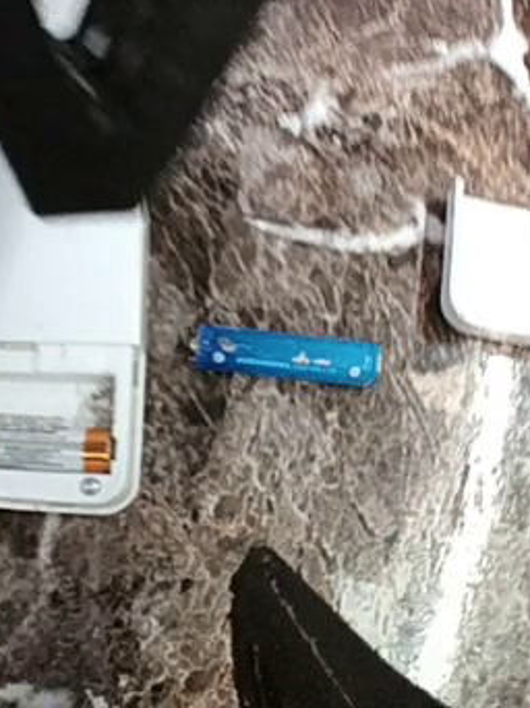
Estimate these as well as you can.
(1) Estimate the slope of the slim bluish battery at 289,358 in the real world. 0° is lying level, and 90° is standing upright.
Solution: 5°
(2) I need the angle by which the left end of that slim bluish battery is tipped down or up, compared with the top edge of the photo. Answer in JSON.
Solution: {"direction": "up", "degrees": 7}
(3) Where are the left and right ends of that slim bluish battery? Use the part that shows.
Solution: 198,346 and 380,368
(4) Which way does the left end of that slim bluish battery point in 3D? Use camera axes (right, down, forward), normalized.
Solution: [-0.99, -0.13, 0.01]
